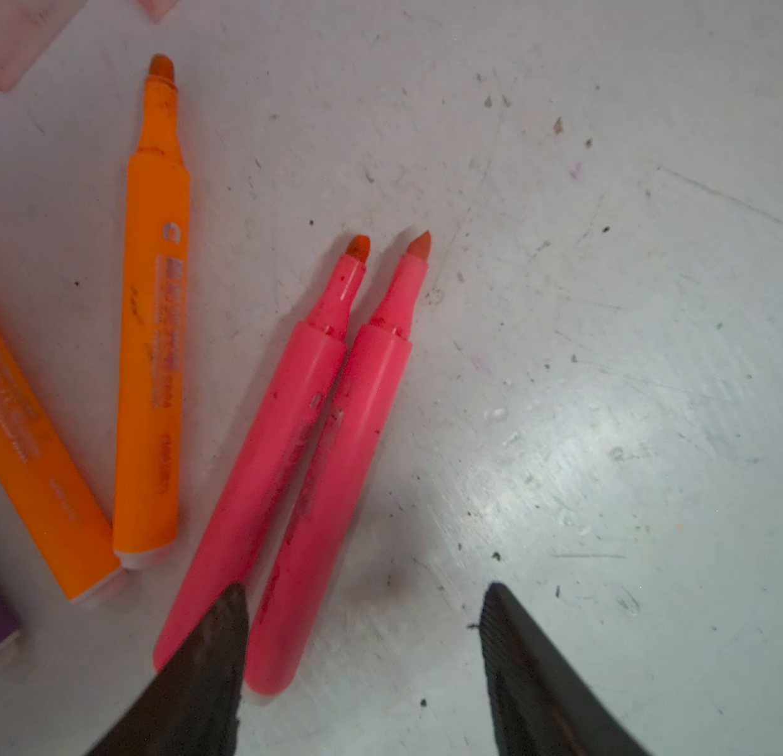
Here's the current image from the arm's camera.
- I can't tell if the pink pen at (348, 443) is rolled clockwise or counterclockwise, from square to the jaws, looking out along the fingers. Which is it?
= Clockwise
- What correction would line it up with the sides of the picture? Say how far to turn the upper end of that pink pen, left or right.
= Turn it left by 20 degrees
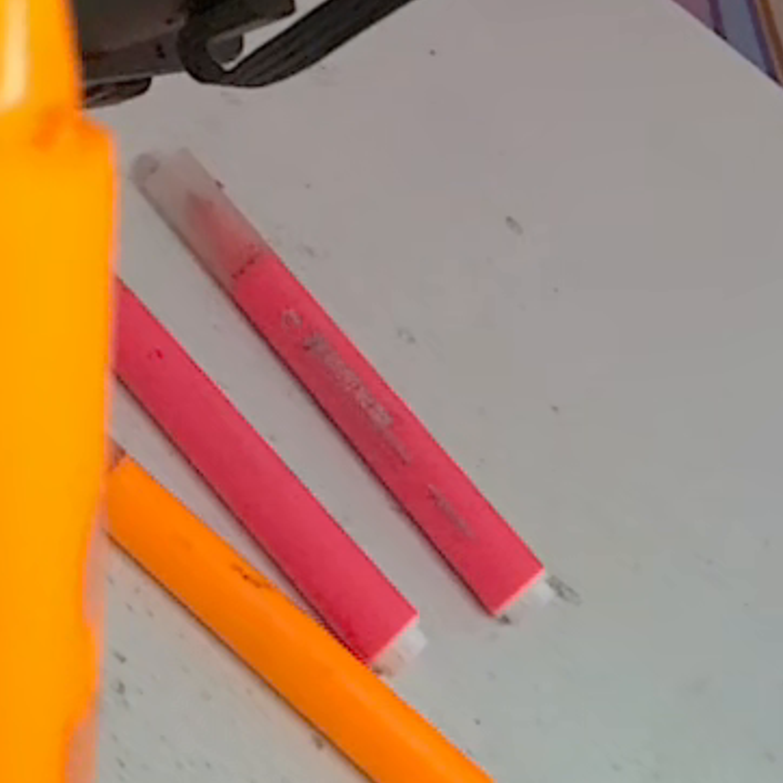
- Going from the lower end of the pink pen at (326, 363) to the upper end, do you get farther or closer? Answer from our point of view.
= Farther
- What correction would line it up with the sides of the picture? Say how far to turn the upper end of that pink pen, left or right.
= Turn it right by 40 degrees
